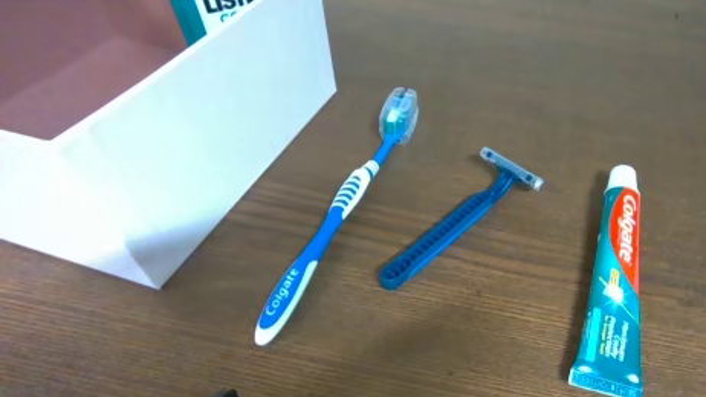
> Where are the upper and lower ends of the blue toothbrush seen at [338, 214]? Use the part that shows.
[418, 94] and [254, 342]
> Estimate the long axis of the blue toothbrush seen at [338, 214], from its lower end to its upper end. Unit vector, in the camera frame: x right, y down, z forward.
[0.43, -0.67, 0.61]
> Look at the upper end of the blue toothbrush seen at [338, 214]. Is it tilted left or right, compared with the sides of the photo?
right
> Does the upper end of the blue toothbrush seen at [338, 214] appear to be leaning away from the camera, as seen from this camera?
yes
